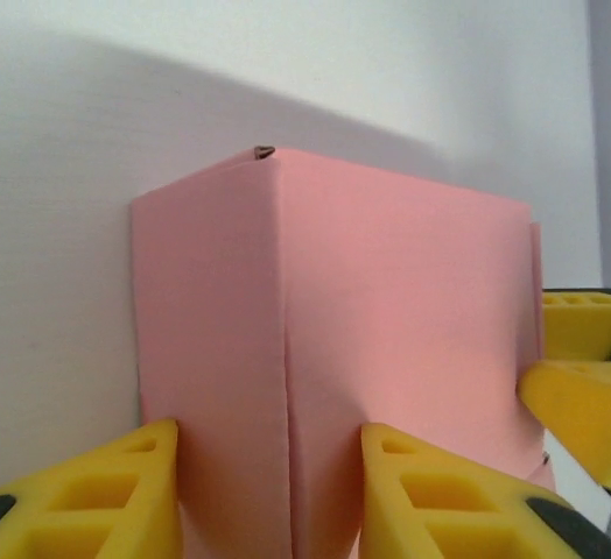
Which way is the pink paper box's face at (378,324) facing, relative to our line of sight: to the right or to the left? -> To the right
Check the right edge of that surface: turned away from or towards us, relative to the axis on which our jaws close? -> Away from us
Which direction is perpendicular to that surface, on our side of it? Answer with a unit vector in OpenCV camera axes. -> x=0.77, y=-0.02, z=-0.64
